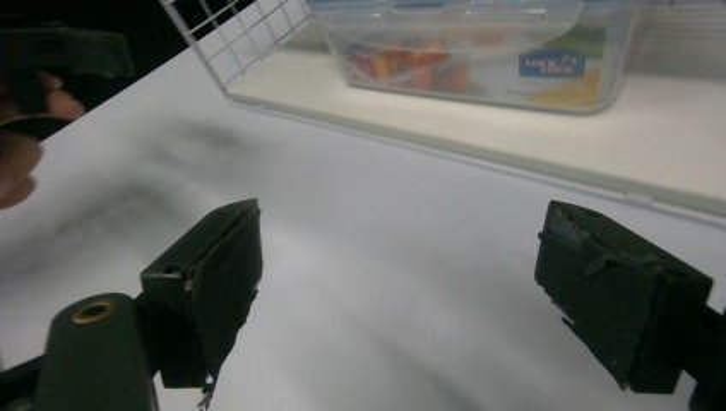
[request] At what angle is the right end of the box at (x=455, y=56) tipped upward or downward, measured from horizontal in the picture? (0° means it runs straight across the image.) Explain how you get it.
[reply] Ends: right (x=624, y=69); left (x=308, y=45)
Result: 4° down
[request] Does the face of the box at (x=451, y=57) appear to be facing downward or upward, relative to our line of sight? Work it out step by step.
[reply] Normal (right, down, forward): [-0.50, 0.82, -0.29]
Result: down
